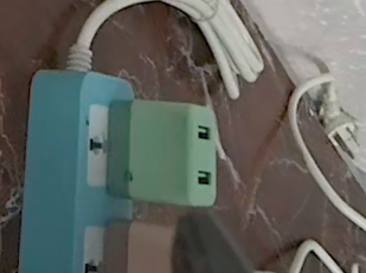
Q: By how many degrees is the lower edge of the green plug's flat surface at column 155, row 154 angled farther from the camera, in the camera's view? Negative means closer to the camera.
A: -2
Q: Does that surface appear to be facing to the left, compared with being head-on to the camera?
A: yes
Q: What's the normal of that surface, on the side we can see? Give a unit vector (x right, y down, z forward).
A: (-0.46, -0.04, -0.89)
